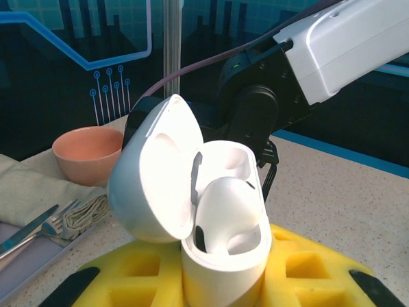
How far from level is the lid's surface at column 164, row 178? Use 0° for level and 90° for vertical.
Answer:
59 degrees
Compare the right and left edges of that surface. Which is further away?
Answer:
right
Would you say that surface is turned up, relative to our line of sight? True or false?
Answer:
true
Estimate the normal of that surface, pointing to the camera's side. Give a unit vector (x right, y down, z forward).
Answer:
(0.89, -0.39, -0.24)
